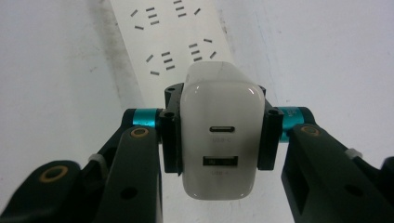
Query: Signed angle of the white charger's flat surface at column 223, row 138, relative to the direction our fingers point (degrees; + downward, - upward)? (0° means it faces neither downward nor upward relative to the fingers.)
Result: 2
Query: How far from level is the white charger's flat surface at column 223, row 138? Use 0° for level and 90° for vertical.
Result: 24°
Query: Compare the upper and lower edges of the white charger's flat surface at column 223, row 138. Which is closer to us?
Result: the upper edge
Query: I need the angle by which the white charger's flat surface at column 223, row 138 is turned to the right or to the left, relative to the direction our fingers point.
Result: 1° to the right
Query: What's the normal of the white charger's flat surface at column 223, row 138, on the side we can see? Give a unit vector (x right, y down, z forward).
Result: x=0.03, y=0.35, z=-0.94
